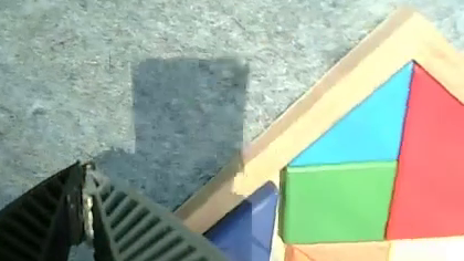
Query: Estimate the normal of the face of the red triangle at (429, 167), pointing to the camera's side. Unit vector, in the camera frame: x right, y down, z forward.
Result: [0.15, 0.52, -0.84]
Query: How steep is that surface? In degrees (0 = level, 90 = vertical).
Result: 1 degree
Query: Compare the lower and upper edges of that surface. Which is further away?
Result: the lower edge
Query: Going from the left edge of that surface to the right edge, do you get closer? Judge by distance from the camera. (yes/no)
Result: no
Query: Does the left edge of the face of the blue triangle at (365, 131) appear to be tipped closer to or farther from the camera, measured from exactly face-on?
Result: closer to the camera
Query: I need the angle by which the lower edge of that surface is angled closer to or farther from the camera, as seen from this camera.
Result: 33 degrees farther from the camera
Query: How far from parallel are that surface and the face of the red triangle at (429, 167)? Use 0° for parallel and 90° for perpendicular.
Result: 2 degrees
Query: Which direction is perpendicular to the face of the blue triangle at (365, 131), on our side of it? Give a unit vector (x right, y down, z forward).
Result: [0.12, 0.52, -0.85]
